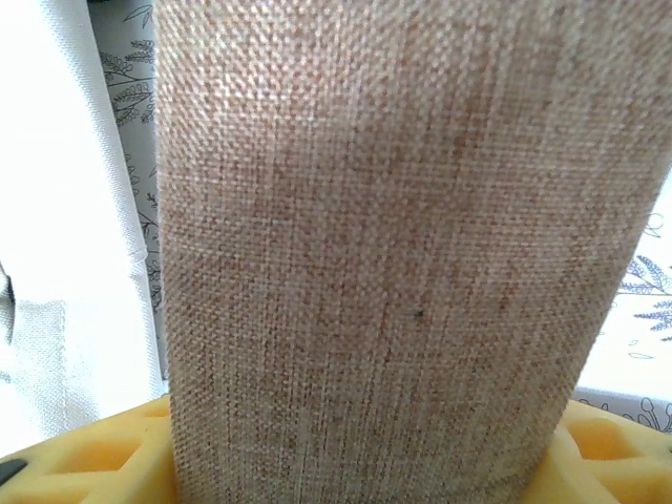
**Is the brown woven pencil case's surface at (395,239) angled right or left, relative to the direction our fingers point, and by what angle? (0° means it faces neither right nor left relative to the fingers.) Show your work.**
Normal (right, down, forward): [-0.04, 0.28, -0.96]
Fingers: [0.00, -0.42, 0.91]
Result: left by 2 deg

